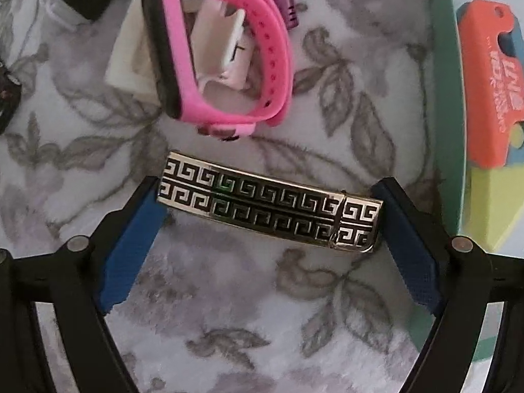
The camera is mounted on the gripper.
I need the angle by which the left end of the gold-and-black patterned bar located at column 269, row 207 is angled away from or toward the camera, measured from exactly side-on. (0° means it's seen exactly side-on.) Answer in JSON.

{"direction": "away", "degrees": 2}

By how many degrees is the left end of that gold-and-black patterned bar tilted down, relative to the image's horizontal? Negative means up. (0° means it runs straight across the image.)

-15

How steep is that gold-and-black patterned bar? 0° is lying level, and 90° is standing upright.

1°.

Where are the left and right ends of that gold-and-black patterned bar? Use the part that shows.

column 161, row 173 and column 379, row 231

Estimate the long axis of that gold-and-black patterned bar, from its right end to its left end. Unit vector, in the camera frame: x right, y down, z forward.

[-0.96, -0.27, 0.06]

